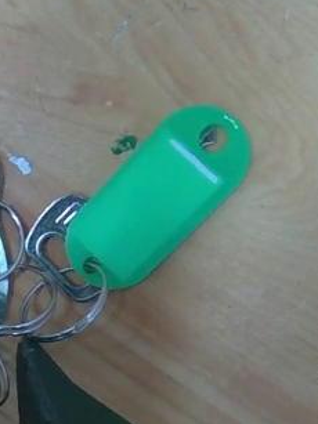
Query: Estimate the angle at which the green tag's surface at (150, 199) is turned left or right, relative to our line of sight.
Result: right by 3 degrees
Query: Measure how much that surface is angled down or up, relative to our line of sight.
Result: 0 degrees
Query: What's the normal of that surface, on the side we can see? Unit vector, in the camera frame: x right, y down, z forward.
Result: x=0.06, y=0.02, z=-1.00
